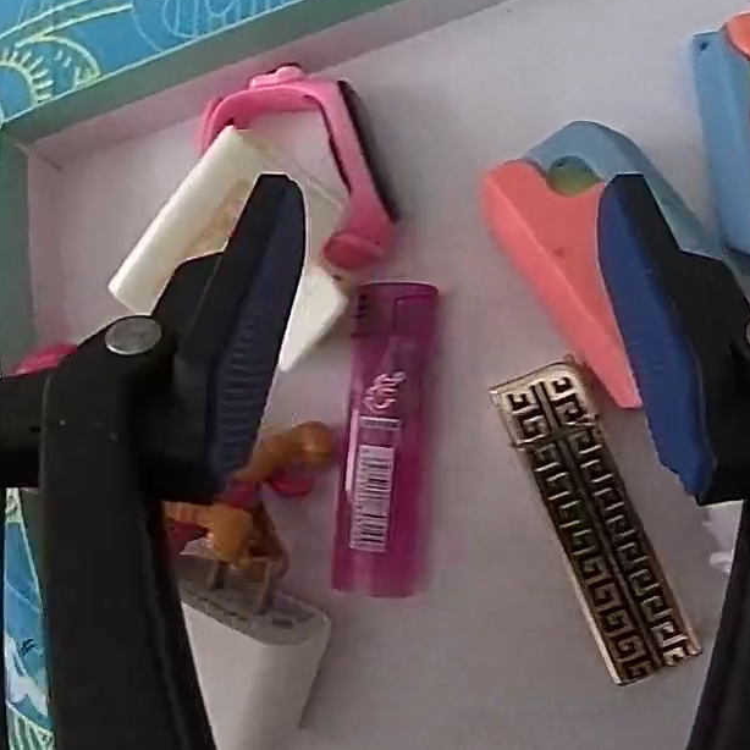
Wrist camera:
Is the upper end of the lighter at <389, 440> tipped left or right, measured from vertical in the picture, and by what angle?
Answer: 5 deg right
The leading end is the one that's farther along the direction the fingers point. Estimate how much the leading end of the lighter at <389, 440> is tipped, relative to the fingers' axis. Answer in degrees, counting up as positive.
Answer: 41
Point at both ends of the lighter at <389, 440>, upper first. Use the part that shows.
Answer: <404, 280> and <375, 597>
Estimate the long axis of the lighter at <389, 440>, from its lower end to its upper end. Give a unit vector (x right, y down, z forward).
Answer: x=0.10, y=-0.99, z=0.09
